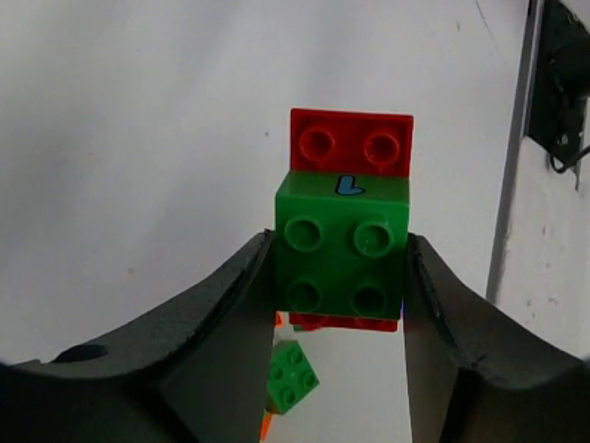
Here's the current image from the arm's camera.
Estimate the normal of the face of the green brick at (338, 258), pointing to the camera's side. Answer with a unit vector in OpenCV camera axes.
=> (-0.15, 0.35, -0.92)
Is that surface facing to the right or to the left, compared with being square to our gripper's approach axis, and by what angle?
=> To the left by 2 degrees
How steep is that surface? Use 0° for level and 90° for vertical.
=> 50 degrees
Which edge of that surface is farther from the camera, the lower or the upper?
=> The lower edge
